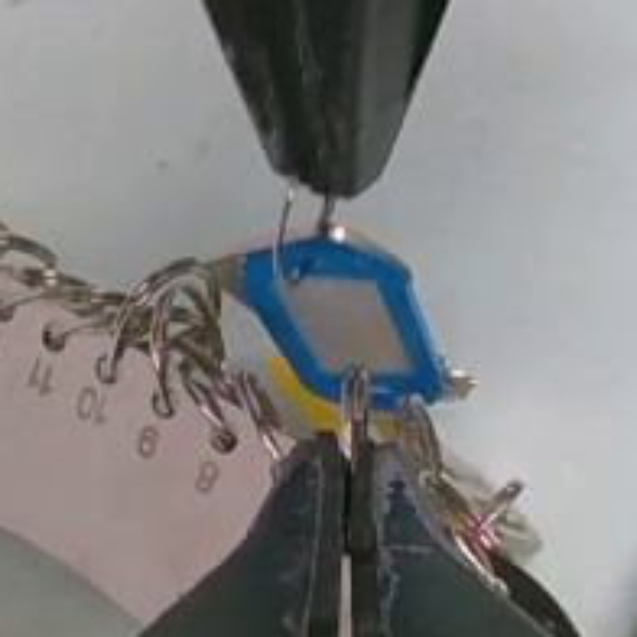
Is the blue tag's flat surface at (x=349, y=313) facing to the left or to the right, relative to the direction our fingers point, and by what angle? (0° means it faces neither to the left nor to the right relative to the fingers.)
Left by 3 degrees.

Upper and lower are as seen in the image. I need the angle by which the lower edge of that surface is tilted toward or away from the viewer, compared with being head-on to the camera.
Away by 41 degrees.

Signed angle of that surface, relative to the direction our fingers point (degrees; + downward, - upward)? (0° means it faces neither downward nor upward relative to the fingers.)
-9

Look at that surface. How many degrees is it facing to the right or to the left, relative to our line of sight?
Left by 4 degrees.

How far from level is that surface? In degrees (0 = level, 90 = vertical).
64 degrees.

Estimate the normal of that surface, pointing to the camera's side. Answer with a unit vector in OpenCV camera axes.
x=-0.07, y=0.66, z=-0.74

